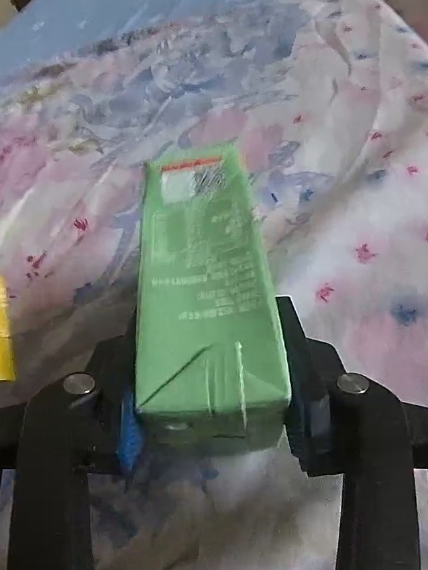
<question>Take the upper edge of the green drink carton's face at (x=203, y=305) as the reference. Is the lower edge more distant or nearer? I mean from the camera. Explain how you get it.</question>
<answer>Normal (right, down, forward): x=-0.12, y=-0.61, z=-0.78
Result: nearer</answer>
